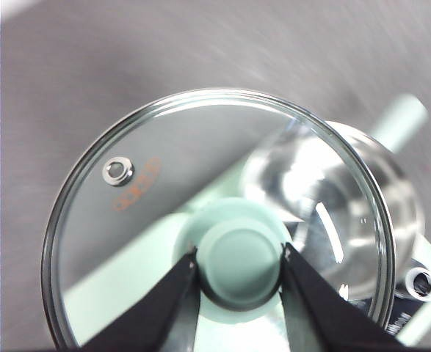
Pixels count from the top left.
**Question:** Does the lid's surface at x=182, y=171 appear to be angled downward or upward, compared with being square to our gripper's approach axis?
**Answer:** upward

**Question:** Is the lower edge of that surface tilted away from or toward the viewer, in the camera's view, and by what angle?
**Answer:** 7° toward the viewer

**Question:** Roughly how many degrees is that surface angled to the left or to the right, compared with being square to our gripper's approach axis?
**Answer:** 9° to the right

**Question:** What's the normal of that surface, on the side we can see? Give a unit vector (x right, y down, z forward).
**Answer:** [0.06, -0.11, -0.99]

